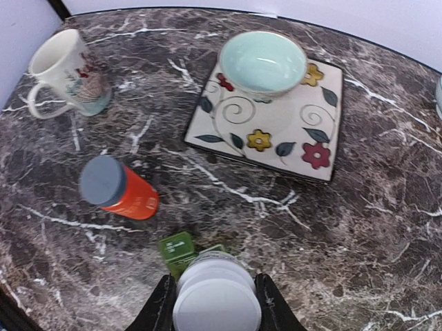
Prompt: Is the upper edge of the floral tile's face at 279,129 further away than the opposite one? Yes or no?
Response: yes

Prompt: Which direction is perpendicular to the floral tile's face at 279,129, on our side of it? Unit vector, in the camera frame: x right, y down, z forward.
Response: x=-0.10, y=-0.35, z=-0.93

